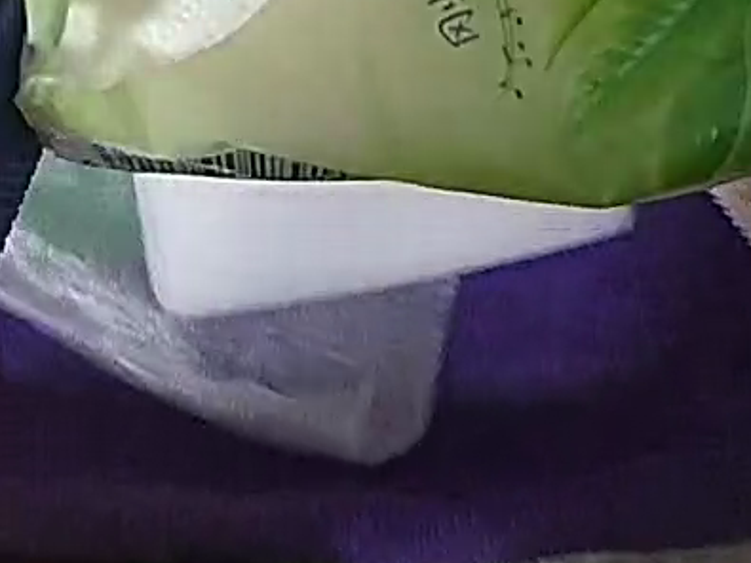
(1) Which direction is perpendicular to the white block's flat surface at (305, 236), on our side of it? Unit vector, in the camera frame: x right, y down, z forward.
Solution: (0.25, 0.17, -0.95)
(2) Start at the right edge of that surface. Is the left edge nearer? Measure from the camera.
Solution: Yes.
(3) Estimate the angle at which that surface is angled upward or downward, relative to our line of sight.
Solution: 8° down.
